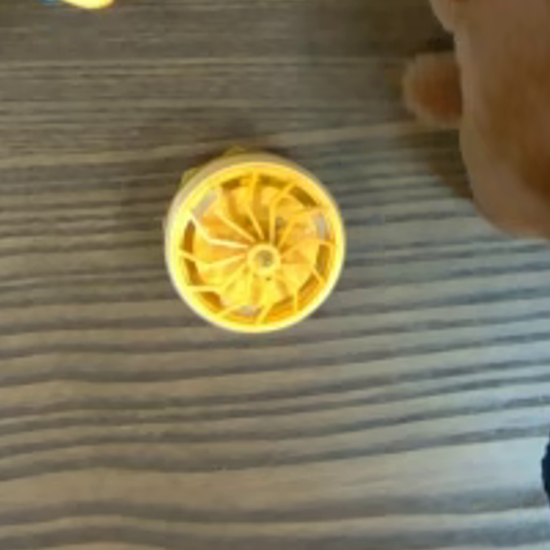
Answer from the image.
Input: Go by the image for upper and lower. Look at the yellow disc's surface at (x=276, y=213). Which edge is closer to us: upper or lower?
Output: upper
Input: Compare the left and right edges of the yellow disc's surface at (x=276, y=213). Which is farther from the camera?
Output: right
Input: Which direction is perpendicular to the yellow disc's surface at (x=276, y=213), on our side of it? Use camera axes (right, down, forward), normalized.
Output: x=0.17, y=0.22, z=-0.96
